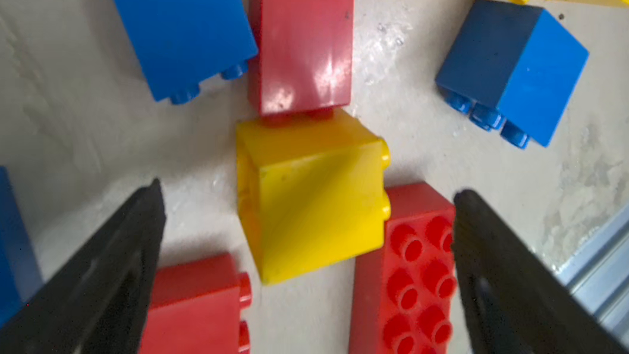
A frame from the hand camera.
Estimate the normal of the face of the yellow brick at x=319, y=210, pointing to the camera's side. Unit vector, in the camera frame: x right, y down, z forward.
[0.39, 0.43, -0.82]
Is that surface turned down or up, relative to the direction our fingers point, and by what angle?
23 deg up
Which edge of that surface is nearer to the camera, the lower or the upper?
the upper edge
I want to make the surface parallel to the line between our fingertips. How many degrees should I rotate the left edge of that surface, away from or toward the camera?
turn it 21 deg away from the camera
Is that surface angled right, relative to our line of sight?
yes
